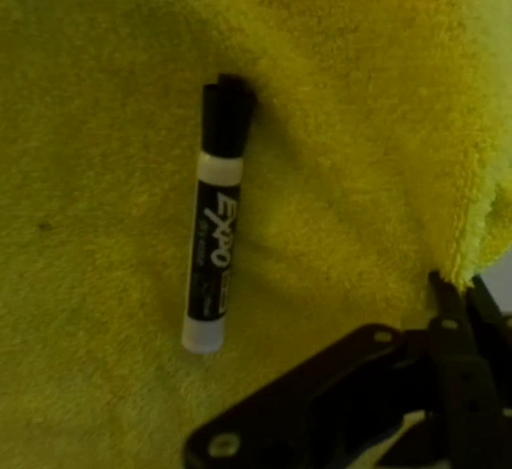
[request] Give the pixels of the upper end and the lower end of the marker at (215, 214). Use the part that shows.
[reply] (229, 75) and (201, 353)
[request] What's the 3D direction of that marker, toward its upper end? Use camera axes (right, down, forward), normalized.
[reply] [0.12, -0.93, -0.34]
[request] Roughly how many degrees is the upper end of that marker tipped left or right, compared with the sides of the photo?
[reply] 6 deg right.
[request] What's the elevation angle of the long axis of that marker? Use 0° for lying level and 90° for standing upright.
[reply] 9 deg.
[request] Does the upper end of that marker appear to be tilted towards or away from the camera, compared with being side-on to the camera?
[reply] Towards.
